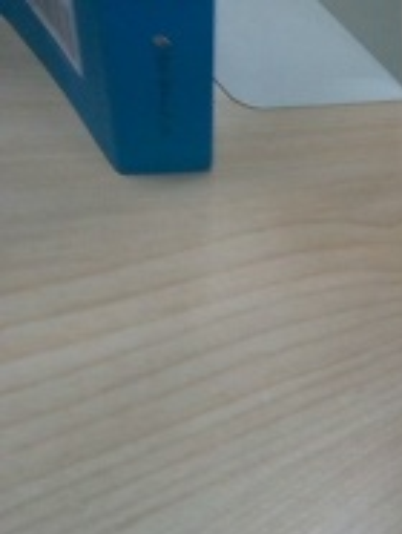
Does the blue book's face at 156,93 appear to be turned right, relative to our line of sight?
Yes
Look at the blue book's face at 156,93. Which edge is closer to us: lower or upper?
Upper
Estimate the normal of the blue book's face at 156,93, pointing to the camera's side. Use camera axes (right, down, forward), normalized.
[0.30, 0.66, -0.68]
